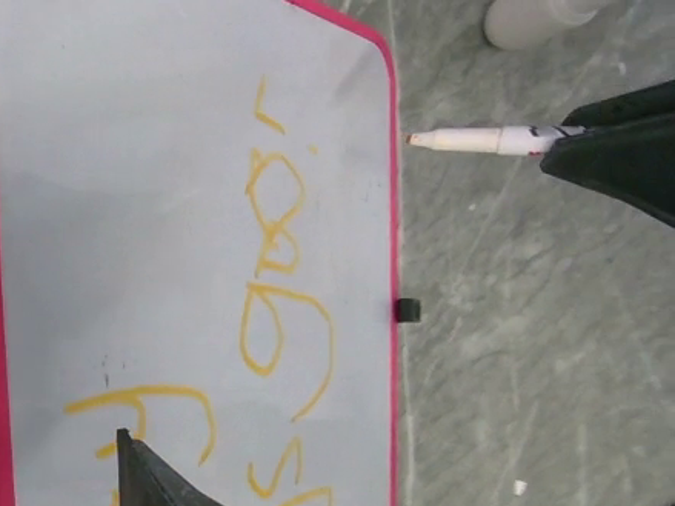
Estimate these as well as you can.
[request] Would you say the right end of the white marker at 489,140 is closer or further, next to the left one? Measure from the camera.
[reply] closer
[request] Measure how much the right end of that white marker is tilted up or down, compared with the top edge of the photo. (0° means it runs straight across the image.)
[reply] 0 degrees
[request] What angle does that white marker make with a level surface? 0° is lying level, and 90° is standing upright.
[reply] 51 degrees
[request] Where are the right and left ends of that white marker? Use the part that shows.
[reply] 581,139 and 407,139
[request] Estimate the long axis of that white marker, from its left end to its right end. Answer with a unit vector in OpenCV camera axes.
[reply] (0.94, 0.14, -0.30)
